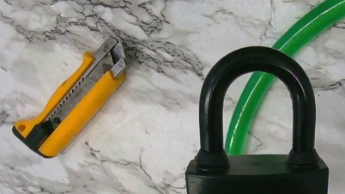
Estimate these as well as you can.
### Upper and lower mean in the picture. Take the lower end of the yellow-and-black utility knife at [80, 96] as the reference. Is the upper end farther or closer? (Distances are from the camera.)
closer

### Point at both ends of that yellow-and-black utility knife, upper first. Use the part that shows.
[124, 45] and [34, 151]

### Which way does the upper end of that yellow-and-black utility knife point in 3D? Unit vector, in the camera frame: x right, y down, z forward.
x=0.61, y=-0.57, z=-0.55

